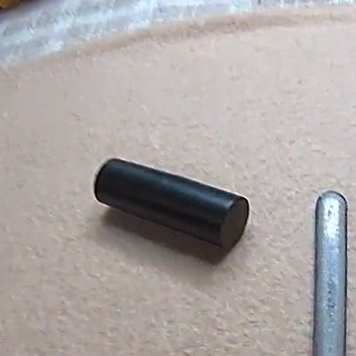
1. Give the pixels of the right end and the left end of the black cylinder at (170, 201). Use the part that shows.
(244, 228) and (96, 175)
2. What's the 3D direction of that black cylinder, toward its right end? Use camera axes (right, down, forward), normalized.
[0.79, 0.28, -0.54]
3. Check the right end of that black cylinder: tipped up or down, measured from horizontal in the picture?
Down.
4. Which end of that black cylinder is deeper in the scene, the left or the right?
The left end.
